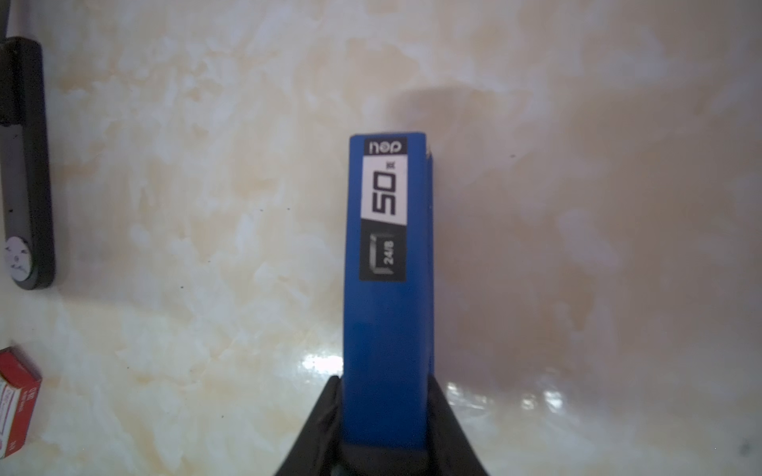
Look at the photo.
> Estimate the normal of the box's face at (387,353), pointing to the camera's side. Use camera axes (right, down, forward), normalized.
x=-0.13, y=-0.05, z=-0.99
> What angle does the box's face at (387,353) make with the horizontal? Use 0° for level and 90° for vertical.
11 deg.
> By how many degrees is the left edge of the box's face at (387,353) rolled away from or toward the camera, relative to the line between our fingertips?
Away from the camera by 8 deg.
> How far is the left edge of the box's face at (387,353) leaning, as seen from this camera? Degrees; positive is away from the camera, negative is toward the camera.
6
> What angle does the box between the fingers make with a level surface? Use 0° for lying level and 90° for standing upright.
9 deg.
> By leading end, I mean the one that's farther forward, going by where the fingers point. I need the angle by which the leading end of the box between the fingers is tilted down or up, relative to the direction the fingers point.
Up by 59 deg.
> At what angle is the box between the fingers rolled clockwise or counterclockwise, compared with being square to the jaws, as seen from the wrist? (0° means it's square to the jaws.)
Clockwise by 1 deg.
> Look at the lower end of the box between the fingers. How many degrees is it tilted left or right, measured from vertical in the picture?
0 deg.
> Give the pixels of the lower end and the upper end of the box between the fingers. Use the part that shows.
(384,448) and (385,133)
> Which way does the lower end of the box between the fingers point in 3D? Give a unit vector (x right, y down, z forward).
x=0.00, y=1.00, z=-0.08
